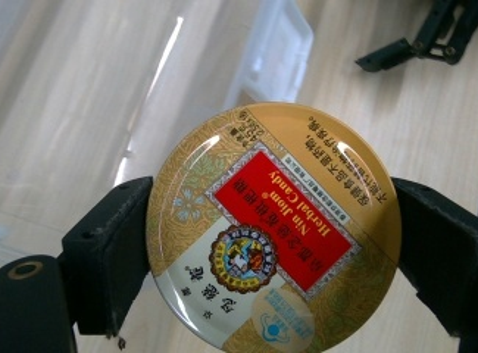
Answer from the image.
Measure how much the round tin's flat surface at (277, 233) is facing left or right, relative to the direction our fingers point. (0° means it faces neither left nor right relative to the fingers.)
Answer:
1° right.
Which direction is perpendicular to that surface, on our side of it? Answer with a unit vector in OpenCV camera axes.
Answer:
(0.02, -0.03, -1.00)
